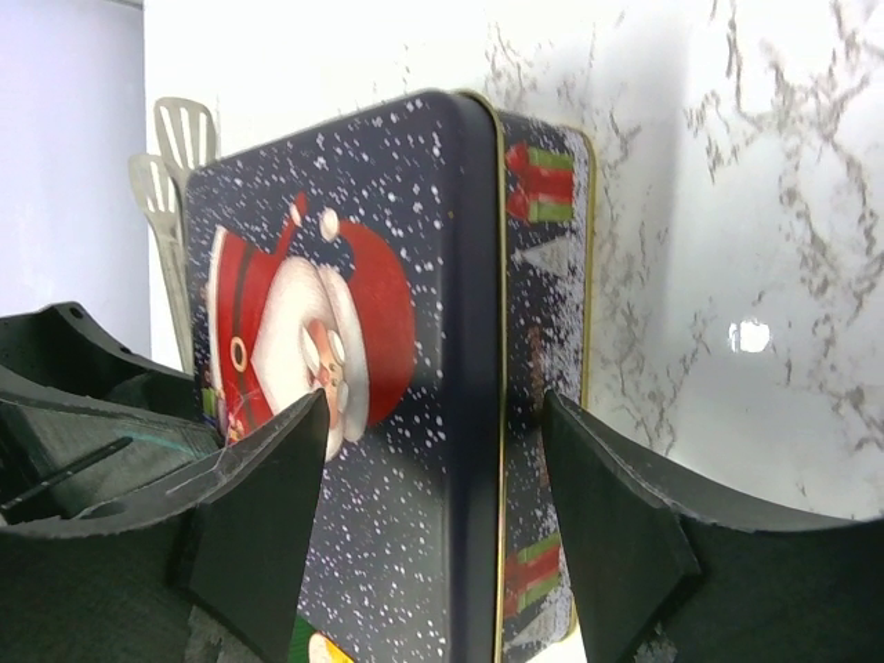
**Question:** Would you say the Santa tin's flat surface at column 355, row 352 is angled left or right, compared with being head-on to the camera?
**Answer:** Left

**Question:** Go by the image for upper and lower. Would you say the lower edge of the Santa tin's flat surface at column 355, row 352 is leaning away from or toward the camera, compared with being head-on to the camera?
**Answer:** Away

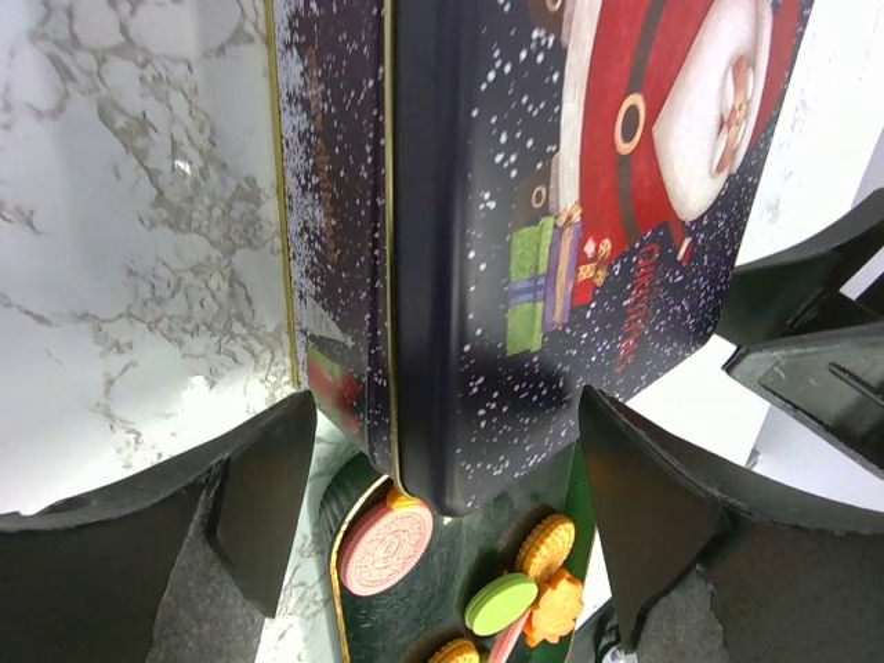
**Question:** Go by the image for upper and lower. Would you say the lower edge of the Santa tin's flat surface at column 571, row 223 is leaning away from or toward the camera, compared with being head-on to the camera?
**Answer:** Away

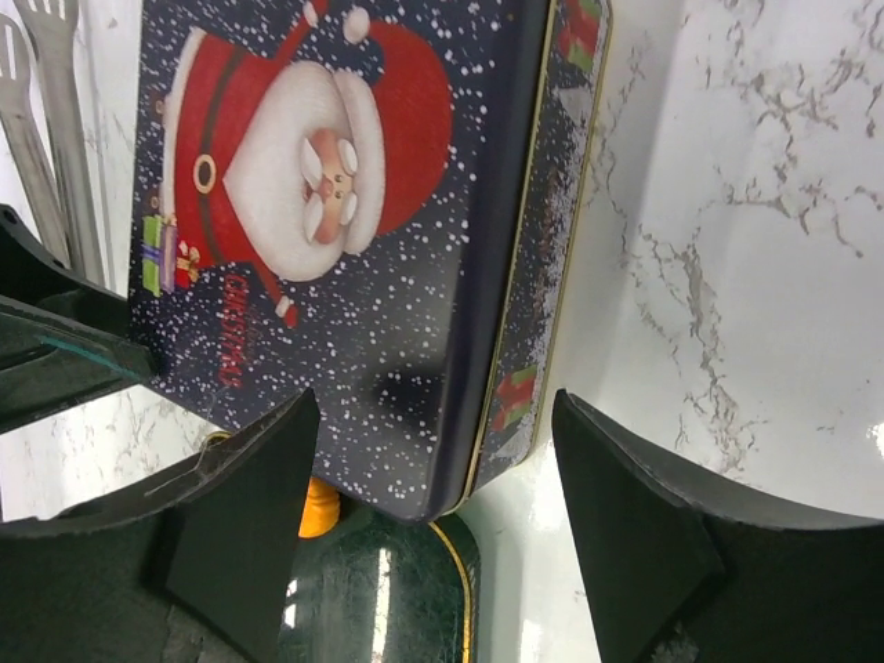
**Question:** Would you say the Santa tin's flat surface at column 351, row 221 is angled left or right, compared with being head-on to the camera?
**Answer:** Left

